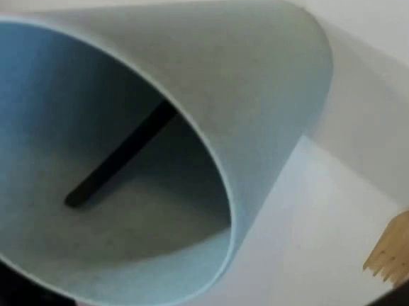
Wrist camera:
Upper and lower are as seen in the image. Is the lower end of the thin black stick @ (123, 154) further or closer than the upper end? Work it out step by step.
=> Ends: lower (69, 207); upper (172, 104)
Axis, upper to lower (right, down, forward): [-0.56, 0.71, -0.42]
Result: Closer.
